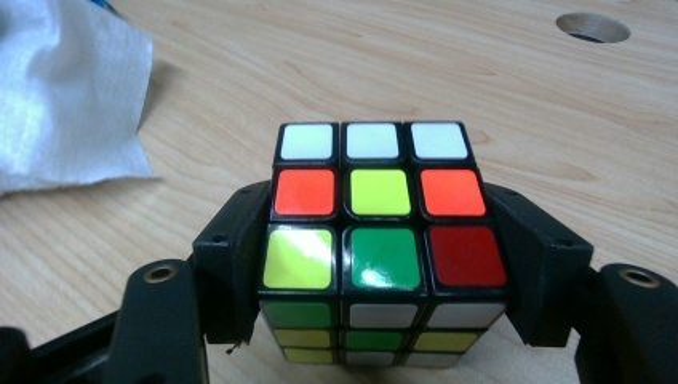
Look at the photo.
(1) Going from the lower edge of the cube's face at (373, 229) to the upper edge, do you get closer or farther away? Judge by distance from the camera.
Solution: Farther away.
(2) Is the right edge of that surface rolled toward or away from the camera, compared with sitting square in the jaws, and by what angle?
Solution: Toward by 2 degrees.
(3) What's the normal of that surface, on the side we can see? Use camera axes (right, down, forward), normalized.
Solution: (-0.02, -0.55, -0.83)
